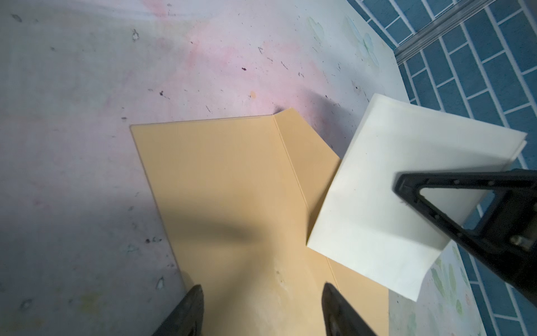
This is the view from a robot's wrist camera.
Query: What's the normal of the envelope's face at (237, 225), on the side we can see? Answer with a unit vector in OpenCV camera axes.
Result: [0.58, -0.33, -0.74]
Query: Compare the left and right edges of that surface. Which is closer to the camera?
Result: The left edge
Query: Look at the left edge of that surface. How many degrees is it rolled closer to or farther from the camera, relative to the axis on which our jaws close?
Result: Closer to the camera by 33°
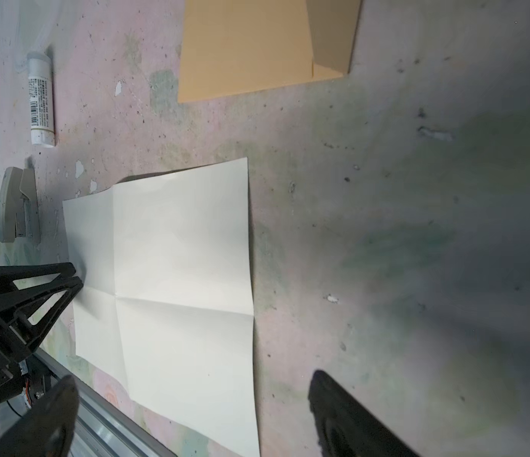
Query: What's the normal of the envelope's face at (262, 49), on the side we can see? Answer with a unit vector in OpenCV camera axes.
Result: [-0.40, 0.05, -0.91]
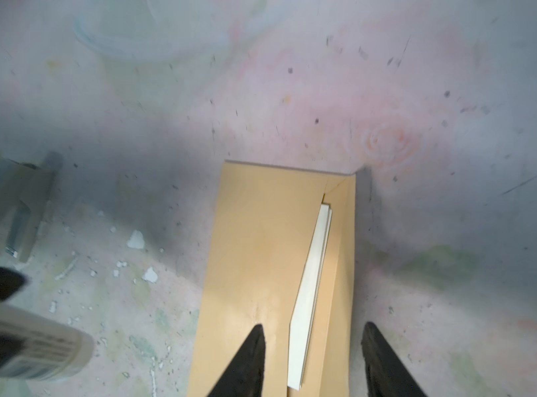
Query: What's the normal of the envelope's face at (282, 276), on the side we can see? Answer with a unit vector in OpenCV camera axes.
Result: [-0.41, -0.11, -0.91]
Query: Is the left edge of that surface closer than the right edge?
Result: No
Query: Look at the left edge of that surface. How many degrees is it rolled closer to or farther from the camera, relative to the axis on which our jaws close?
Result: Farther from the camera by 14°
